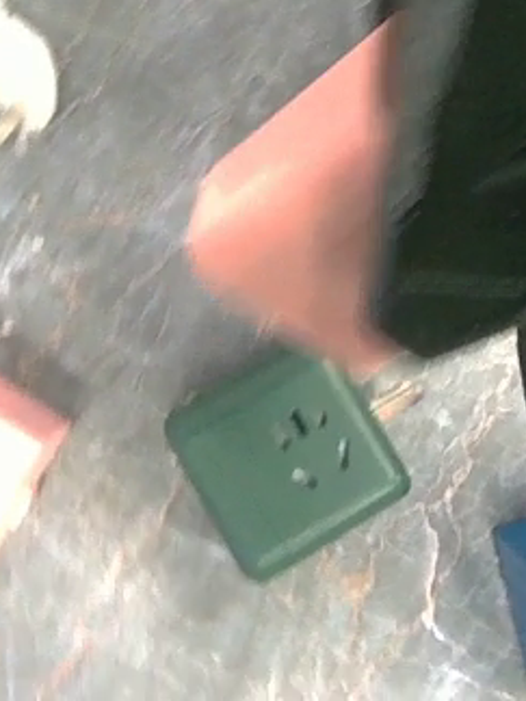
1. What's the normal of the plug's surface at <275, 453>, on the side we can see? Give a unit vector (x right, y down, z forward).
[0.02, 0.03, -1.00]
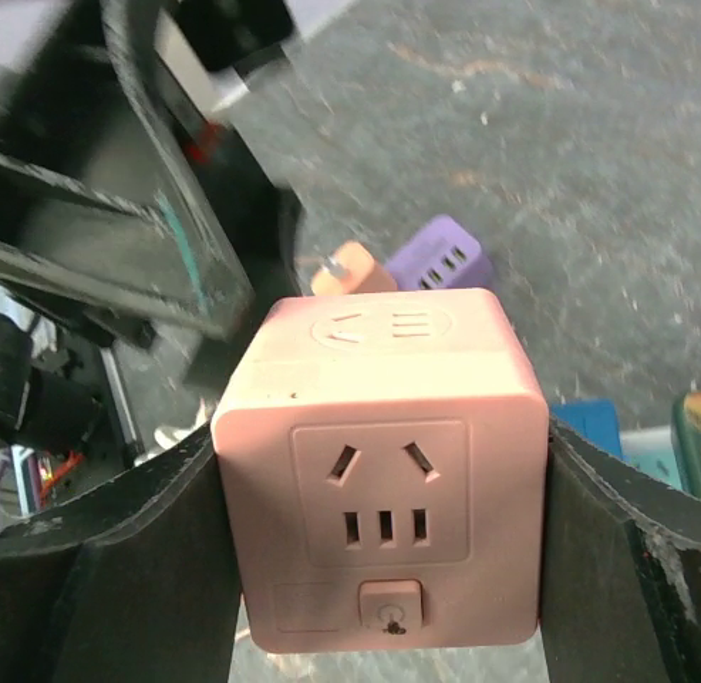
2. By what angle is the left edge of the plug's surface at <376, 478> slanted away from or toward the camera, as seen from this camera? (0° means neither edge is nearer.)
2° away from the camera
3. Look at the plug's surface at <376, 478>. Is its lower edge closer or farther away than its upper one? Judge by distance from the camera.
farther away
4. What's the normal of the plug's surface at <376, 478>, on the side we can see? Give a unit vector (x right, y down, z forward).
[-0.07, 0.34, -0.94]
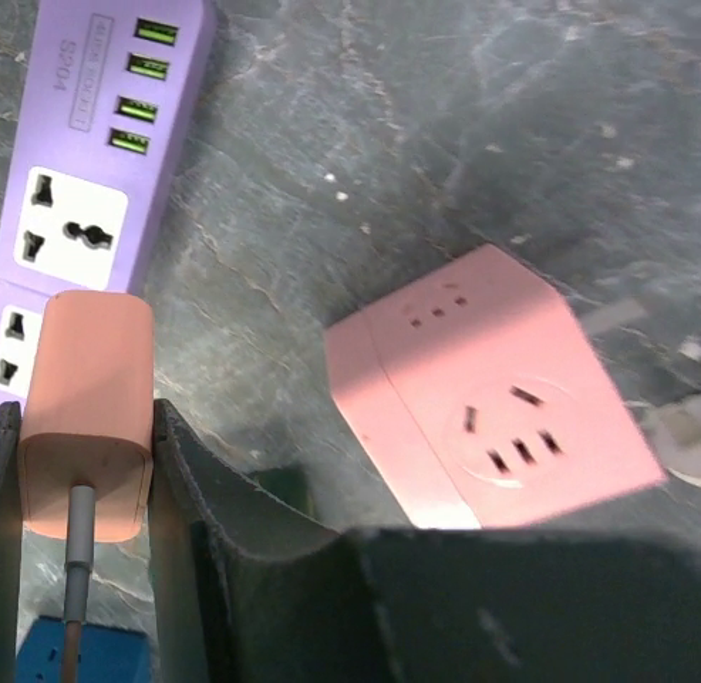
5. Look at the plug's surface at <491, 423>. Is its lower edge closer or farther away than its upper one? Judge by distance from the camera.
farther away
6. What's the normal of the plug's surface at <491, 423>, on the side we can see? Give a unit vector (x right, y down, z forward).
[0.08, 0.34, -0.94]
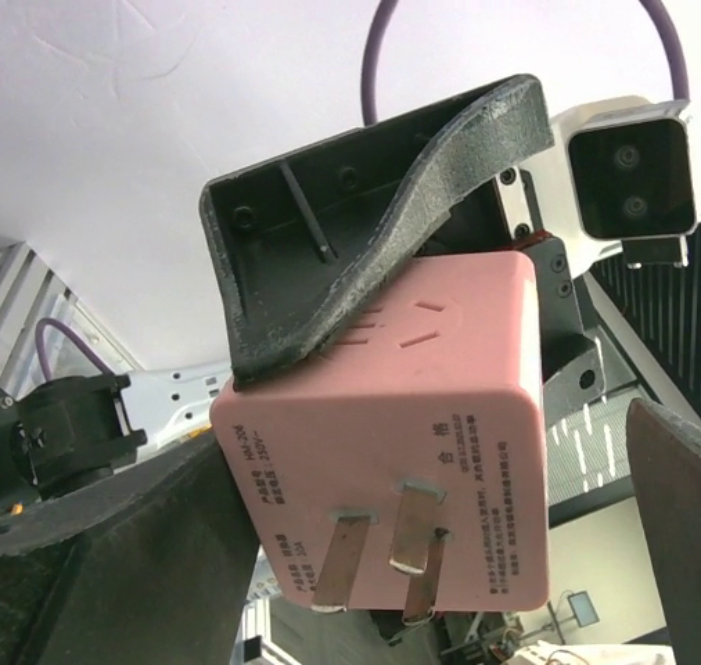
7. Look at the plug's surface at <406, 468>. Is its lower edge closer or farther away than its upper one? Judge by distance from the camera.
farther away
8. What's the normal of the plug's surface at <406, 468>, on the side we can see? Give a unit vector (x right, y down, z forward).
[-0.22, 0.46, -0.86]
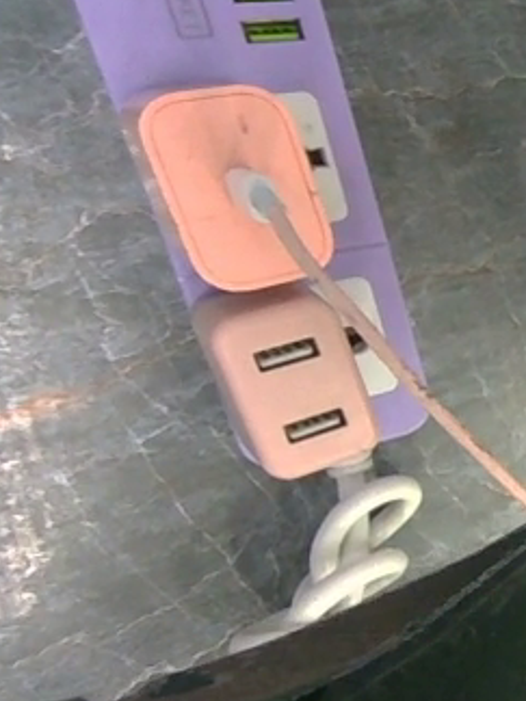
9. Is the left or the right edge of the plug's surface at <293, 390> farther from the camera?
the right edge
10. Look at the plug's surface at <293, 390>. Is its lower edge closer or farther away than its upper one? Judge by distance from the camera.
farther away
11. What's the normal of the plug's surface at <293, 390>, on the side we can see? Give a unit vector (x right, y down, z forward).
[0.13, 0.16, -0.98]
